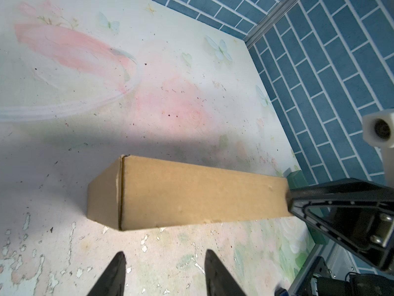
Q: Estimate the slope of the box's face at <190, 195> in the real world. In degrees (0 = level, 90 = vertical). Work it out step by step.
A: Normal (right, down, forward): x=0.64, y=-0.27, z=-0.72
Up: x=0.65, y=-0.37, z=-0.67
Result: 6°.
